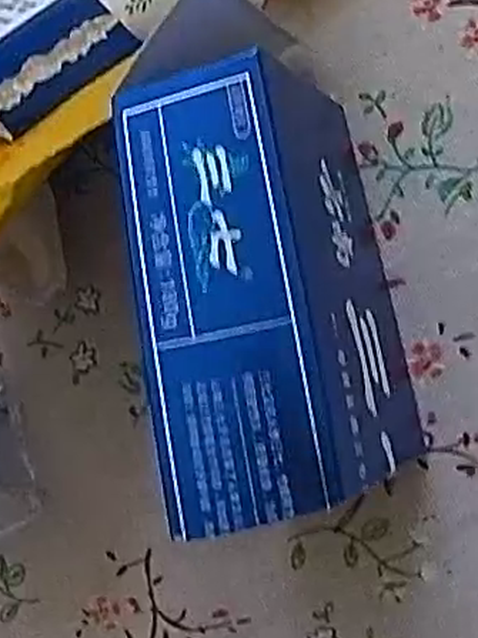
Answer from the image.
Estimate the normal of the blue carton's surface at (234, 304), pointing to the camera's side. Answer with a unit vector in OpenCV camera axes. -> x=-0.32, y=-0.07, z=-0.94
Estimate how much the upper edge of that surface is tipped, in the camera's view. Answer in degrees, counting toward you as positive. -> -5
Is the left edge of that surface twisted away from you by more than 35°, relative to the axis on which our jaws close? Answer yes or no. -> No.
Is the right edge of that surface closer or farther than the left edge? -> Closer.
